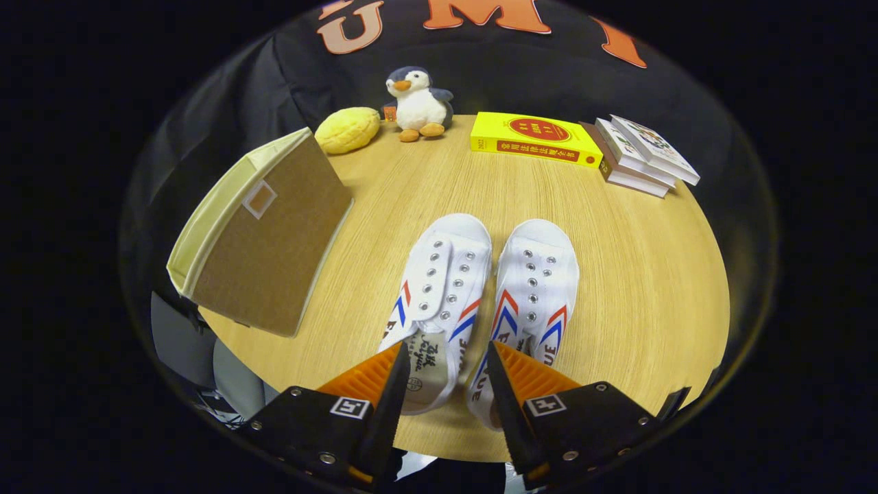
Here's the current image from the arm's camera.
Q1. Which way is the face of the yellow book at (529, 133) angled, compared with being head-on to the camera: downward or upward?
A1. upward

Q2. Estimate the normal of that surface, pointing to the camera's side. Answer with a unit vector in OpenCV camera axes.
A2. [-0.15, -0.52, -0.84]

